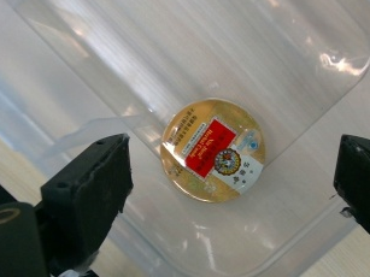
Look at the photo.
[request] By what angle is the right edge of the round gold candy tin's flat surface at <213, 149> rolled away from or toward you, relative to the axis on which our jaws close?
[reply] 0°
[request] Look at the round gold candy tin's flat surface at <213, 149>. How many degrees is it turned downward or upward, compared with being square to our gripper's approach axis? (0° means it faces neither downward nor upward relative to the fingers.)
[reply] 13° up
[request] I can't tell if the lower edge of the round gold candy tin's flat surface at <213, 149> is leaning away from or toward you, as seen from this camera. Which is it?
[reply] away
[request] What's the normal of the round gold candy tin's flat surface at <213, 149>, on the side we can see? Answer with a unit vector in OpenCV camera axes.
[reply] (-0.10, 0.11, -0.99)
